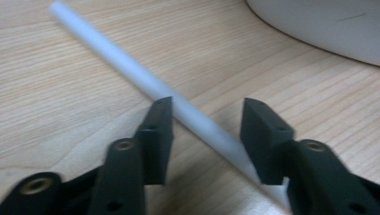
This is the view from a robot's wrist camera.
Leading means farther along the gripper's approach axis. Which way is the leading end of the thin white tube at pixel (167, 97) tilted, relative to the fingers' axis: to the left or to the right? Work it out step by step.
Ends: left (51, 4); right (265, 176)
Axis, right to left (right, down, forward): [-0.77, -0.61, 0.17]
Fingers: [0.00, -0.30, 0.95]
Result: left
